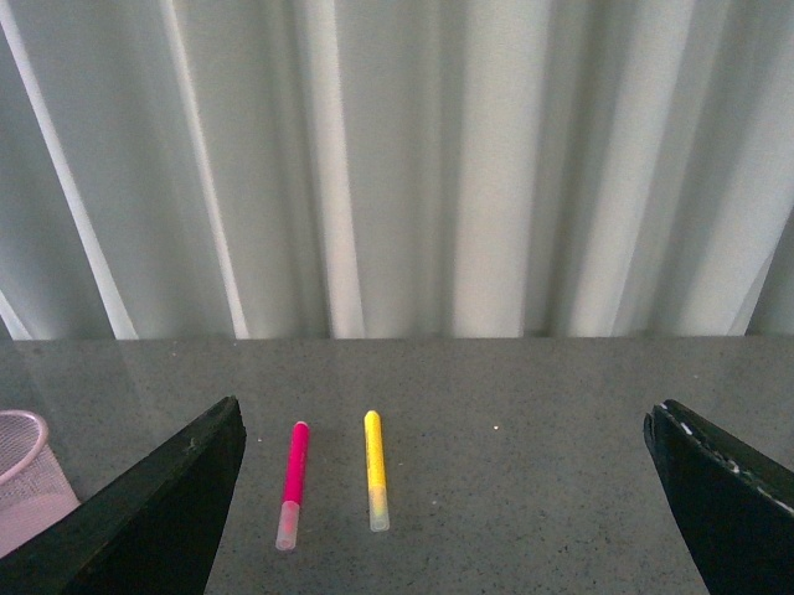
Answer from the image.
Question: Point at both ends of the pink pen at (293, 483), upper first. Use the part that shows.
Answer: (302, 422) and (284, 550)

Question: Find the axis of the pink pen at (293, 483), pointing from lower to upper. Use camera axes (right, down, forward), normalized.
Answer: (-0.06, -0.50, 0.86)

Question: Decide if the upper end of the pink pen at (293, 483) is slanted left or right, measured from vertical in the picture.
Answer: Right.

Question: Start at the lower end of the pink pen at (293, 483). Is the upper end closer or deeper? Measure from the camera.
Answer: Deeper.

